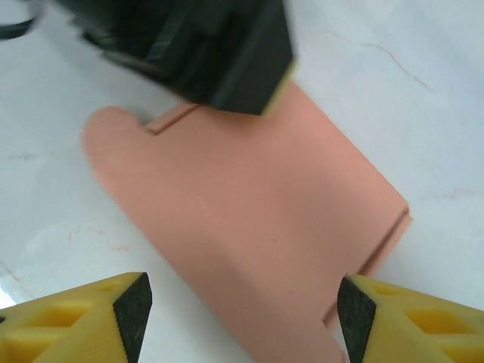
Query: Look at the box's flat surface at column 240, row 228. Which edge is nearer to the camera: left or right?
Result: the left edge
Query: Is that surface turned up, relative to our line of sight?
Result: yes
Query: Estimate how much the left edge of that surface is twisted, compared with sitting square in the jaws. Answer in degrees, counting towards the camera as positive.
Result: 18
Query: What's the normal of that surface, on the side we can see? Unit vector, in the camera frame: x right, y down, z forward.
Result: x=0.30, y=-0.34, z=-0.89
